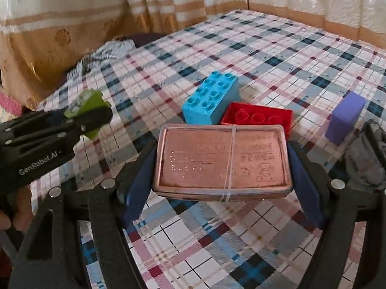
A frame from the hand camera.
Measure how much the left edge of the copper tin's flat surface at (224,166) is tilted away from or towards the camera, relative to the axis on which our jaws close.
0 deg.

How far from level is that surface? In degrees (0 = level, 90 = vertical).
13 deg.

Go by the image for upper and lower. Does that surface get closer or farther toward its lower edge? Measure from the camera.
Closer.

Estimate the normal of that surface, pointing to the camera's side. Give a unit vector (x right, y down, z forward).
[-0.11, -0.44, -0.89]

